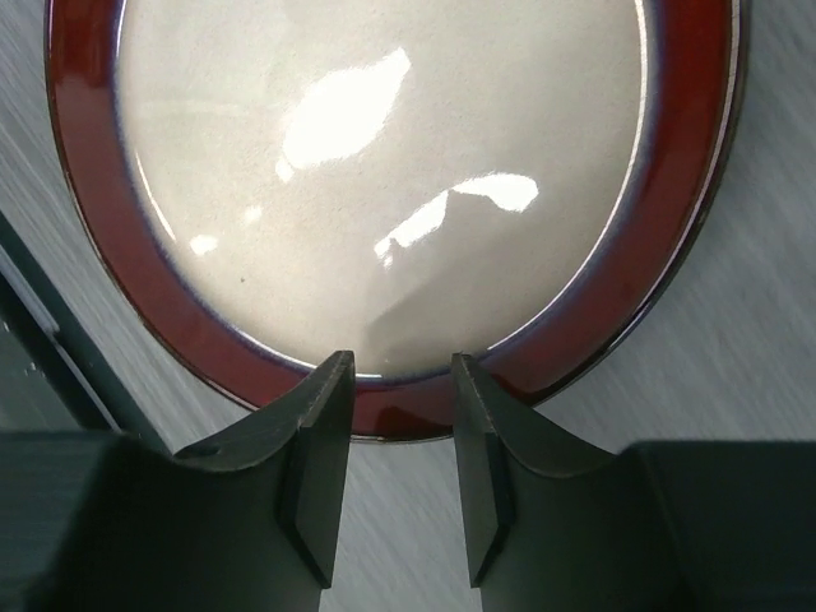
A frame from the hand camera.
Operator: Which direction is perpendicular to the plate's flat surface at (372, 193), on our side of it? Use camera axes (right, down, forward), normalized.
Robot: x=-0.31, y=0.23, z=-0.92
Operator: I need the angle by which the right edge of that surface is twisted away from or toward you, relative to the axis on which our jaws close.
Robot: toward me by 18°
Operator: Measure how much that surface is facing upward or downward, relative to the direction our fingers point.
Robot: upward by 36°
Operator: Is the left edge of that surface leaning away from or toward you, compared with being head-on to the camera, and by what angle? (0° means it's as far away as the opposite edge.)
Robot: away from me by 22°
